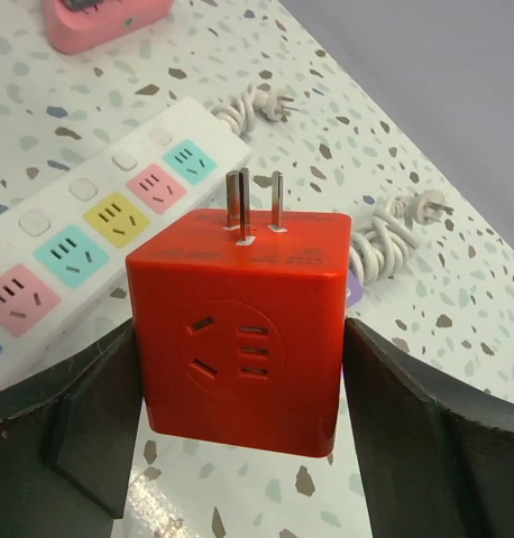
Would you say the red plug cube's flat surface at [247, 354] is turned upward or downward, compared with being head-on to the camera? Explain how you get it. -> Normal (right, down, forward): [-0.19, 0.38, -0.91]
Result: downward
